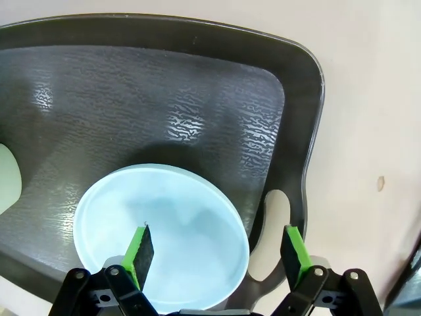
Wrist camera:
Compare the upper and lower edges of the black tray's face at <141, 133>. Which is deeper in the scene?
The lower edge.
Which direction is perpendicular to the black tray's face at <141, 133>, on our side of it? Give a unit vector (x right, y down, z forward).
(-0.01, 0.25, -0.97)
